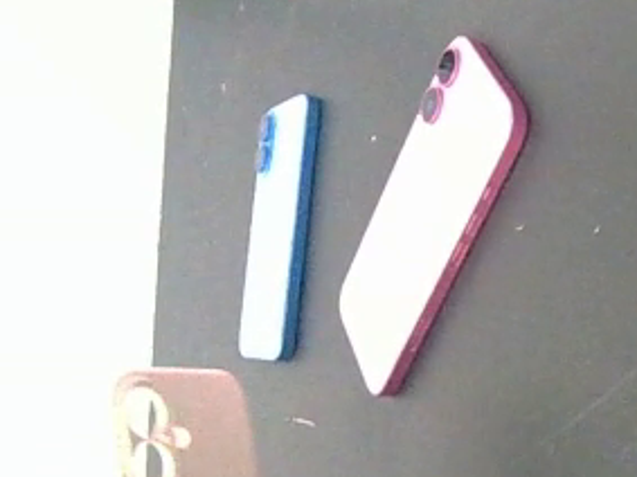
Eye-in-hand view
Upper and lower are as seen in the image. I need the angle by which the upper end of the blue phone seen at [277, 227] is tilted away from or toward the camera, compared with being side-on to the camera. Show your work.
Ends: upper [291, 92]; lower [264, 359]
Axis, lower to upper (right, down, forward): (0.12, -0.99, 0.10)
Result: 6 deg away from the camera.
